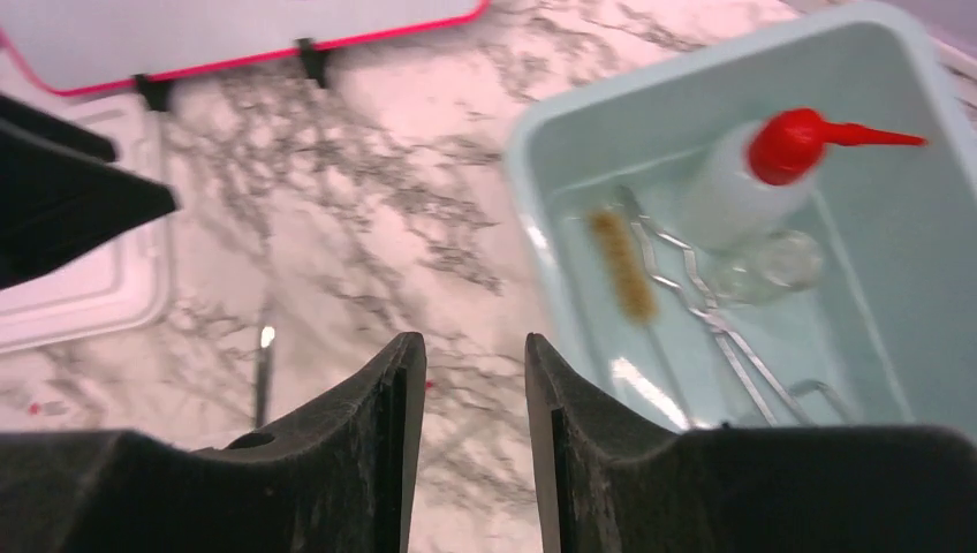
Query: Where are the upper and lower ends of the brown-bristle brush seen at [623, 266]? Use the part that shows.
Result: [602, 209] and [645, 323]
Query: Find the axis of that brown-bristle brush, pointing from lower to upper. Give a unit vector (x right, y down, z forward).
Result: (-0.32, -0.94, 0.14)
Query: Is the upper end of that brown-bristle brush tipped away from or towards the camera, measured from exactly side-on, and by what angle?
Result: 4° away.
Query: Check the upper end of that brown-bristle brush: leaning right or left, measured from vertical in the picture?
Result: Left.
